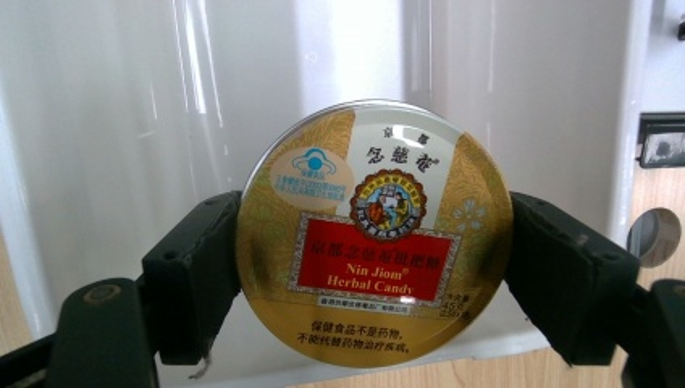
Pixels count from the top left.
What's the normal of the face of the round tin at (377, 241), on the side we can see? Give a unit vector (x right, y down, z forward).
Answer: [0.09, 0.26, -0.96]
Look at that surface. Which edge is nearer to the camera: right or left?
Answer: The left edge.
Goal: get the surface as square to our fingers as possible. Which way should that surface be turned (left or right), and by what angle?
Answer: Turn it 5 degrees left.
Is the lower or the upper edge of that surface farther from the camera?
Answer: The lower edge.
